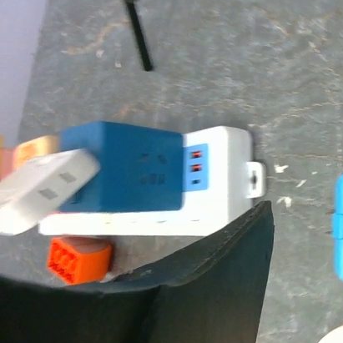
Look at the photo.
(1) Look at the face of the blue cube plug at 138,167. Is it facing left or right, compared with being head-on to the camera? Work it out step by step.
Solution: Normal (right, down, forward): (0.56, -0.05, -0.83)
Result: Right
